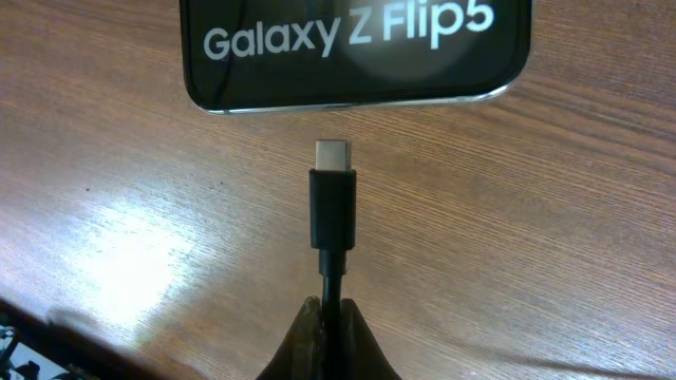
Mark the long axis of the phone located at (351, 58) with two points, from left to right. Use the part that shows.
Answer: (182, 65) and (529, 51)
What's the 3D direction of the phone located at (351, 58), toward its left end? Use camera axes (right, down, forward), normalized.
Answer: x=-0.99, y=-0.02, z=0.15
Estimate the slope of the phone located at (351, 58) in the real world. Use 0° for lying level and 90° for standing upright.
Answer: 6°.
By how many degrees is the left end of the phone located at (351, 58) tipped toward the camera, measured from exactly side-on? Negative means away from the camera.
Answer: -8
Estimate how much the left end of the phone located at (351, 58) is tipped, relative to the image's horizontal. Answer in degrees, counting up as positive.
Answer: -2
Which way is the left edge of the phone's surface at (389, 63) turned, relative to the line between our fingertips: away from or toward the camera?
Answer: Away.
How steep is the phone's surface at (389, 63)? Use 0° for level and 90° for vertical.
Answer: 14°.
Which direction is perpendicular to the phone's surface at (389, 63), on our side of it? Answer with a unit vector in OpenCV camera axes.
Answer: x=-0.15, y=0.26, z=-0.95
